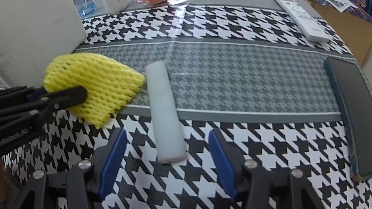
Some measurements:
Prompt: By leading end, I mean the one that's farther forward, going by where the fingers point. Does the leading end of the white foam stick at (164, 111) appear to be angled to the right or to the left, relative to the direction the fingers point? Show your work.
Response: Ends: upper (155, 61); lower (173, 161)
Axis, lower to upper (right, down, forward): (-0.23, -0.83, 0.50)
Fingers: (-0.11, -0.35, 0.93)
Result: left

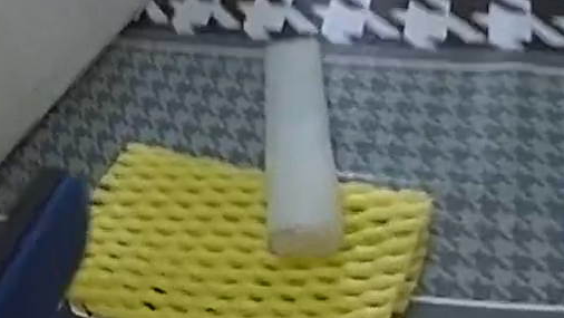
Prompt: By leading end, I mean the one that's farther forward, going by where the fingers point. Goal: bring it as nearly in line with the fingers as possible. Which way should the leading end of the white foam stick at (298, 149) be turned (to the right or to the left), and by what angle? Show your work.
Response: Ends: upper (293, 40); lower (304, 257)
Axis, lower to upper (right, down, forward): (-0.01, -0.64, 0.76)
Fingers: (0.06, -0.48, 0.87)
Result: turn it right by 4°

